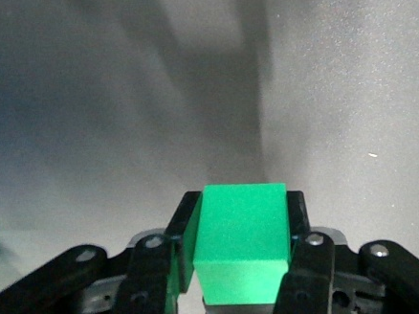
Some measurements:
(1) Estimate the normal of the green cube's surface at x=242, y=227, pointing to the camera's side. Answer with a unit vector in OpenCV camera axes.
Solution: x=-0.12, y=-0.65, z=-0.75
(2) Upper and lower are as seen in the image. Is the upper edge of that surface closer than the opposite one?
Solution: No
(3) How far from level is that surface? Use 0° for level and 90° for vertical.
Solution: 88 degrees
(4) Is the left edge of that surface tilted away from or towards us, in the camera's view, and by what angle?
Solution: Away by 4 degrees
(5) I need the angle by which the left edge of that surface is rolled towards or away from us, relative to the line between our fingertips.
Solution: 0 degrees
